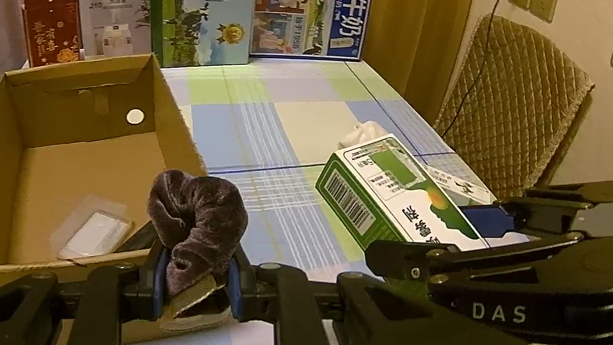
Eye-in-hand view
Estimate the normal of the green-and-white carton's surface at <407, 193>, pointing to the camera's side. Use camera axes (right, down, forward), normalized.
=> [0.32, -0.65, -0.69]
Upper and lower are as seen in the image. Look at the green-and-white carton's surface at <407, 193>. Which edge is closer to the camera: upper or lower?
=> Lower.
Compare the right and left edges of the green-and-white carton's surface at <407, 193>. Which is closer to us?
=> Left.
